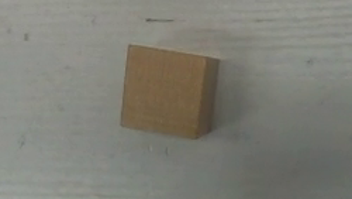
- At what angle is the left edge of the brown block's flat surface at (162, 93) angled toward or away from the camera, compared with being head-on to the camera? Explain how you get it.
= Normal (right, down, forward): (-0.25, 0.02, -0.97)
Result: away by 16°
